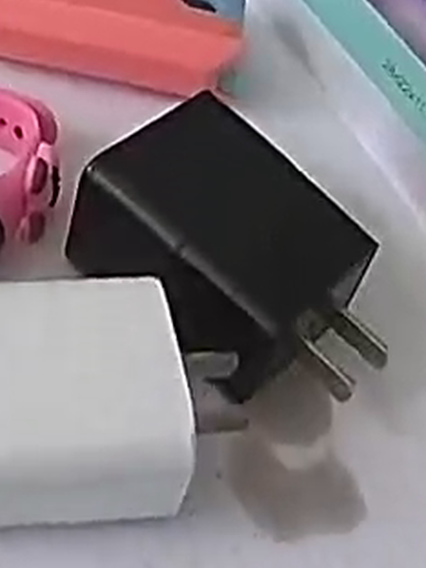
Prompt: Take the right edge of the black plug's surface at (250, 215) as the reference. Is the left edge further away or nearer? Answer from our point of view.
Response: Nearer.

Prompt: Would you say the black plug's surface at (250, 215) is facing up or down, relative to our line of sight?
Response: Up.

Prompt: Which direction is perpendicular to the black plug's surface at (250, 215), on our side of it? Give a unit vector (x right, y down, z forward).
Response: [0.28, -0.57, -0.77]

